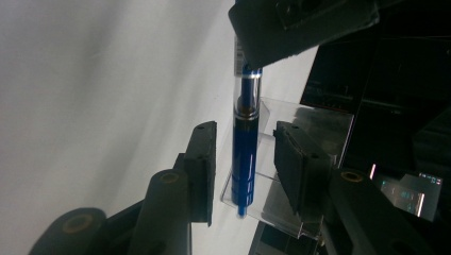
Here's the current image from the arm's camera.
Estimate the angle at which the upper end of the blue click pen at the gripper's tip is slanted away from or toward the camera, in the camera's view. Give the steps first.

Ends: upper (250, 40); lower (241, 217)
Axis, lower to upper (right, down, forward): [0.02, -0.94, -0.34]
Result: Toward by 23°.

